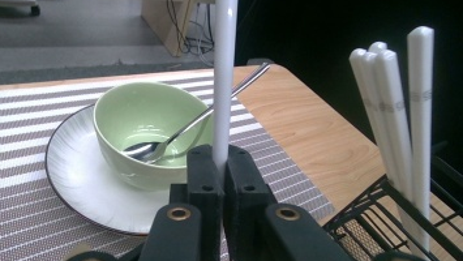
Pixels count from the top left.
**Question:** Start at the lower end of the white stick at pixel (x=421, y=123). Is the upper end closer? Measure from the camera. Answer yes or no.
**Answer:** yes

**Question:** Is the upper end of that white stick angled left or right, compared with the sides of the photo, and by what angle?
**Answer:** left by 1°

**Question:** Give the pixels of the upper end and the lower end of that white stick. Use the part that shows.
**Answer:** (x=420, y=27) and (x=422, y=216)

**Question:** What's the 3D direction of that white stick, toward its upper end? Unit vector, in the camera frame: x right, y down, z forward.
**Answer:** x=-0.31, y=-0.85, z=-0.43

